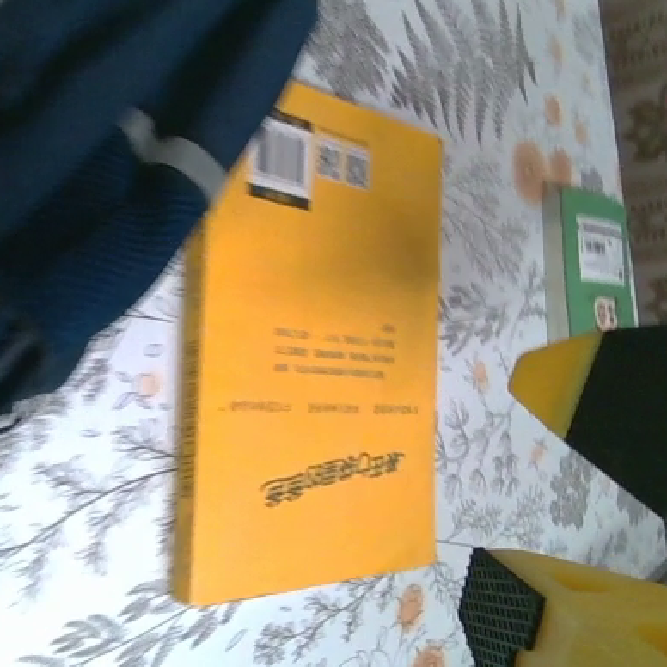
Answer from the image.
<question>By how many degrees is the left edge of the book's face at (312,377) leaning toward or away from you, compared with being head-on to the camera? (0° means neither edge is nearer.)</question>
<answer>45 degrees toward me</answer>
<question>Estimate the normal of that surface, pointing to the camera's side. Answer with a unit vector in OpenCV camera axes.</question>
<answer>[0.73, -0.04, -0.68]</answer>
